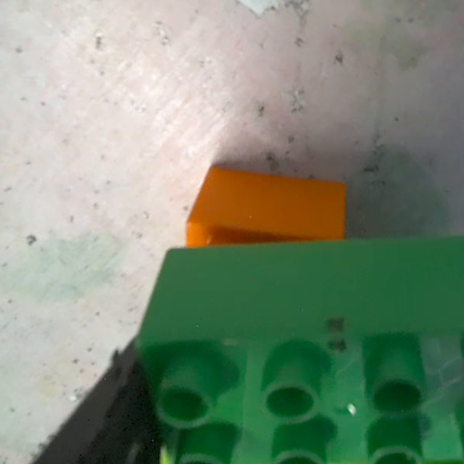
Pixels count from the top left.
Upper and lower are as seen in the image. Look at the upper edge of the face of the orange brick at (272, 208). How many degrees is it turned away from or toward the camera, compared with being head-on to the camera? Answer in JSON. {"direction": "away", "degrees": 53}
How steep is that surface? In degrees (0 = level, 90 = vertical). 90 degrees.
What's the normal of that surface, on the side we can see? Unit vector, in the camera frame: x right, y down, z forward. (0.05, -0.77, -0.64)
